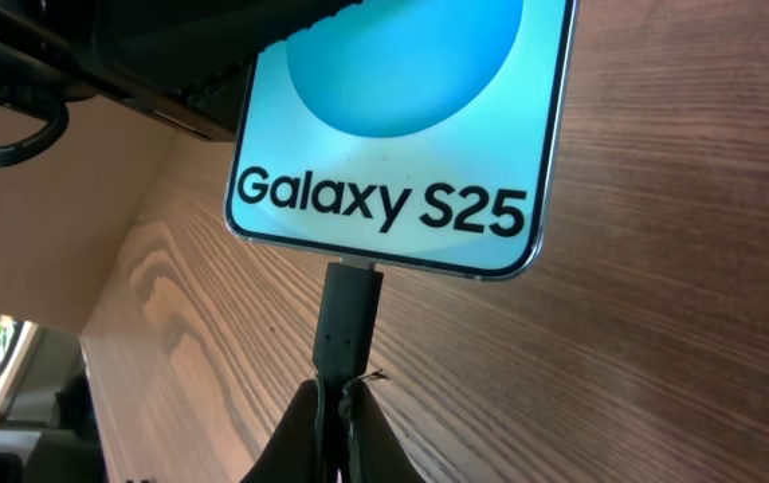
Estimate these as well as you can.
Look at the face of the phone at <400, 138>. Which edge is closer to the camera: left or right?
Right.
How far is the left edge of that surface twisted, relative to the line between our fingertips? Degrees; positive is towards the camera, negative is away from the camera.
-22
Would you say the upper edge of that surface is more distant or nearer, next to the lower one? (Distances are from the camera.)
More distant.
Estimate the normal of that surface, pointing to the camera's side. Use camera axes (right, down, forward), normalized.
(-0.27, -0.11, -0.96)
